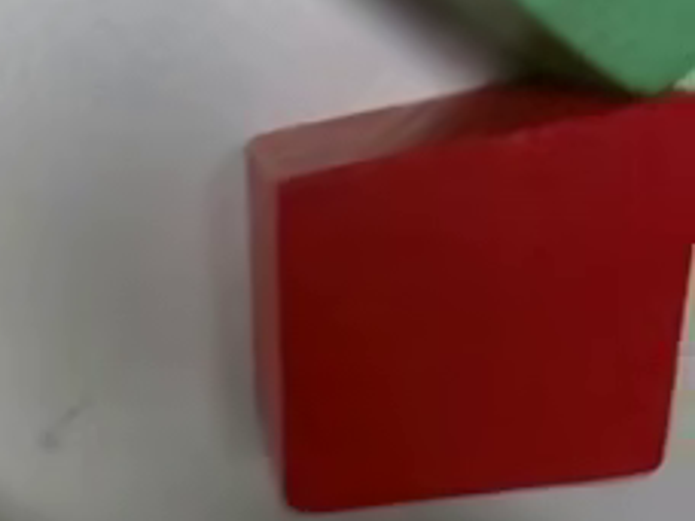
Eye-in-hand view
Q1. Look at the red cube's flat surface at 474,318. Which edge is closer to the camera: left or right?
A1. the left edge

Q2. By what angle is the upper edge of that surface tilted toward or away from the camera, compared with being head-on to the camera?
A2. 14 degrees toward the camera

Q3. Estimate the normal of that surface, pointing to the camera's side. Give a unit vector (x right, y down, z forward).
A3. (0.14, 0.19, -0.97)

